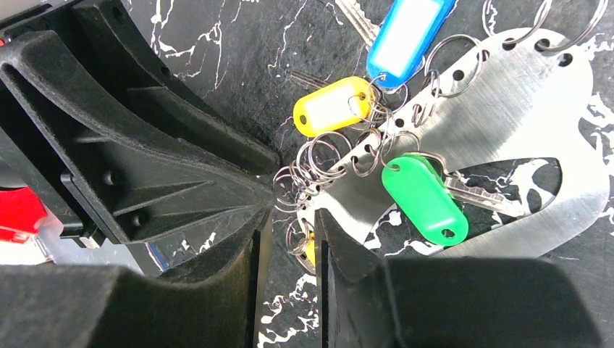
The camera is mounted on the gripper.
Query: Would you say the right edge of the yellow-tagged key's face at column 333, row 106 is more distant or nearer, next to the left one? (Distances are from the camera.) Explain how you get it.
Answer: Normal (right, down, forward): [-0.61, 0.19, -0.77]
Result: Nearer
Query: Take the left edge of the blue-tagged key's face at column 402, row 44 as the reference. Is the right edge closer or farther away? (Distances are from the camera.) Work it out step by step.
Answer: Normal (right, down, forward): [-0.58, 0.21, -0.78]
Result: Closer
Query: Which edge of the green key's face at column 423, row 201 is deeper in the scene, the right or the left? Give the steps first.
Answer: Normal (right, down, forward): [-0.54, 0.35, -0.77]
Result: The left edge
